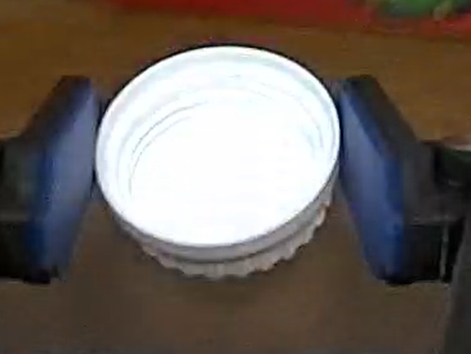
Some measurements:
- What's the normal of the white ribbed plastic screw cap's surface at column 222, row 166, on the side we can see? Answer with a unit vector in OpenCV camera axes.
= [-0.06, -0.44, -0.89]
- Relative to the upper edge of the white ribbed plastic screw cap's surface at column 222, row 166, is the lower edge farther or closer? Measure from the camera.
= closer
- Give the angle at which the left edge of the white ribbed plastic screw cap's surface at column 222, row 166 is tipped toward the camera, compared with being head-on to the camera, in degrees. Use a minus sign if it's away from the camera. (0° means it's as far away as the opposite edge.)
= -5
